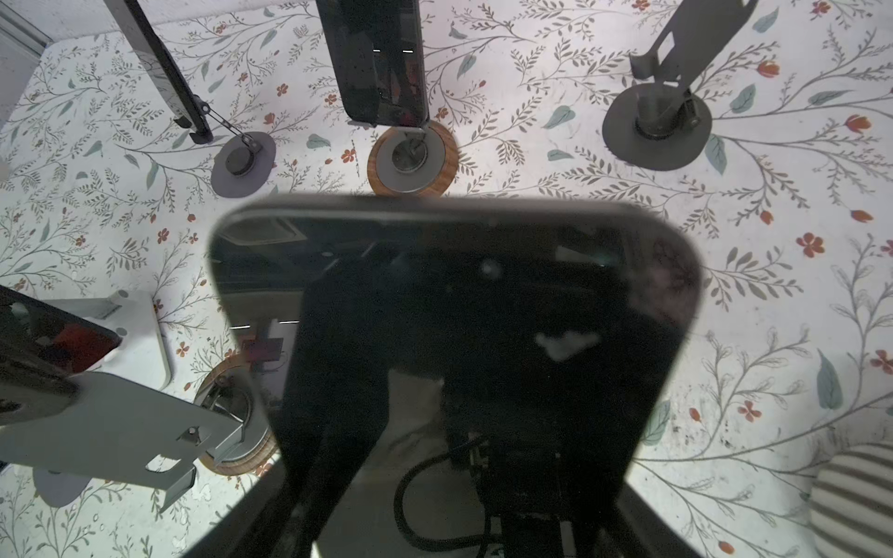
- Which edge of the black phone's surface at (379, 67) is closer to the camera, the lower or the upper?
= The upper edge.
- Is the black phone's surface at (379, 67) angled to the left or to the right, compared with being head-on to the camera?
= To the left.
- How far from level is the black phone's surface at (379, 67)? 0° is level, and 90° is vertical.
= 64°.
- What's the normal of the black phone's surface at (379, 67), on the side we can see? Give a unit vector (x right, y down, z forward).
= x=-0.35, y=0.73, z=-0.59
